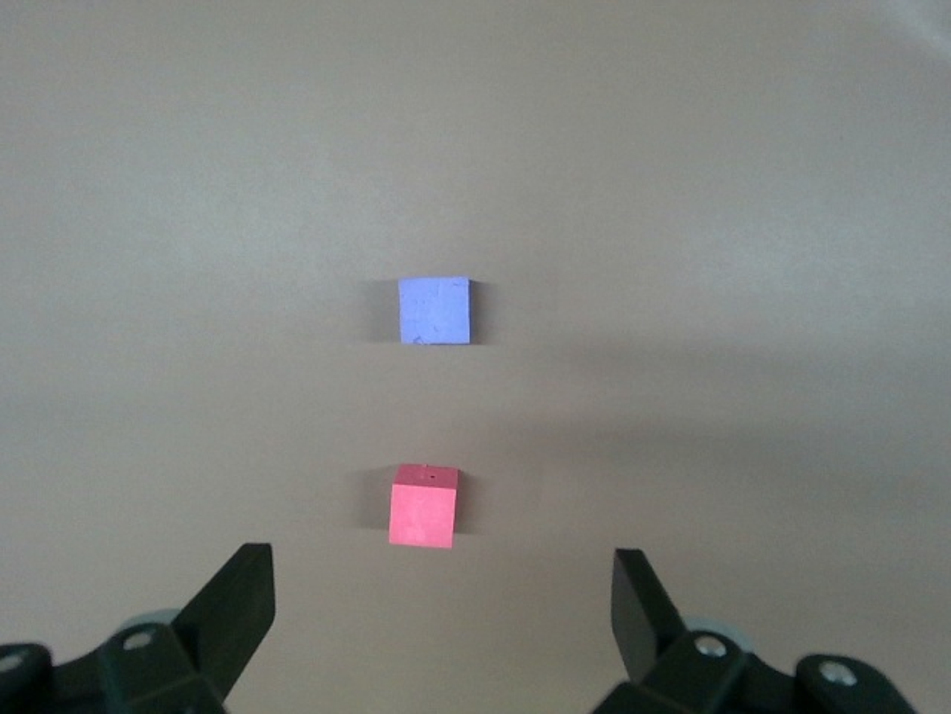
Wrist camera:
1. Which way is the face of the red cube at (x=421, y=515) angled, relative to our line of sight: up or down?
down
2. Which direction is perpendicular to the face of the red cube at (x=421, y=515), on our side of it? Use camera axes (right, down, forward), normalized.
(-0.01, 0.11, -0.99)
